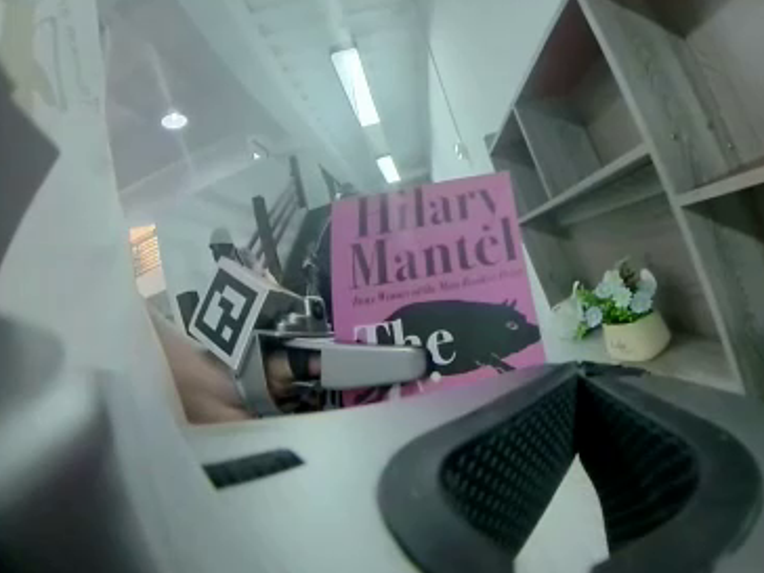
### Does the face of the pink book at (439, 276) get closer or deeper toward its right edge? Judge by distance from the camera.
Closer.

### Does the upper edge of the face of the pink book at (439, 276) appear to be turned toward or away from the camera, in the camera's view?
Away.

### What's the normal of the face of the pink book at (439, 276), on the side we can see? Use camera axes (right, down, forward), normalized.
(-0.40, -0.14, -0.90)

